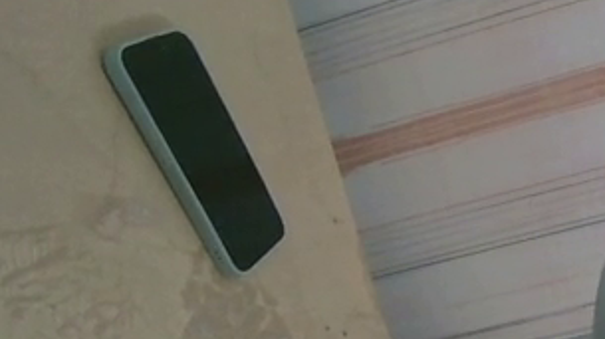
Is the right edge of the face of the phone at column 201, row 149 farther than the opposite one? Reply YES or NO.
YES
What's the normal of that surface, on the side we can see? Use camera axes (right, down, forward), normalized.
x=0.83, y=-0.26, z=-0.50
